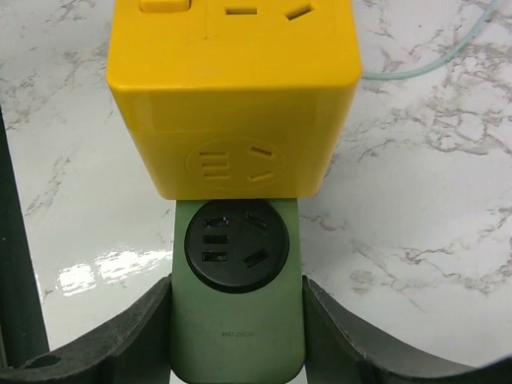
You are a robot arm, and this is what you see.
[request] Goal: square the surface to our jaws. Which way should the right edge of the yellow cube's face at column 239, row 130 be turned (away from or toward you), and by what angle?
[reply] 0 degrees
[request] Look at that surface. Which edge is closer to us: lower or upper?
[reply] upper
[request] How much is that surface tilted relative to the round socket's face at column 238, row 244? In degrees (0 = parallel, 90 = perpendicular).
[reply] 84 degrees
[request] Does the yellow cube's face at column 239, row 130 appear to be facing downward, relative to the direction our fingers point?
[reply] yes
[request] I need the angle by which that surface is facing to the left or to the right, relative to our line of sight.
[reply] right by 1 degree
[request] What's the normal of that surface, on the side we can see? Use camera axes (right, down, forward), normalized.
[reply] [0.03, 0.86, -0.52]
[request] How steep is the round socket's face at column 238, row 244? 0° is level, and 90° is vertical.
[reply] 6 degrees
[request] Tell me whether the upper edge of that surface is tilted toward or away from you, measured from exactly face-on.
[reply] away
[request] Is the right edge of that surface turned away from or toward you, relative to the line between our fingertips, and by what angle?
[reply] toward by 3 degrees
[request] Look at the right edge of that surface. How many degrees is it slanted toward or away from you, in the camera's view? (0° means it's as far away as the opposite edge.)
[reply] toward by 3 degrees
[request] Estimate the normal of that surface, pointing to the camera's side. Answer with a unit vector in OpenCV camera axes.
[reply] [-0.02, -0.42, -0.91]
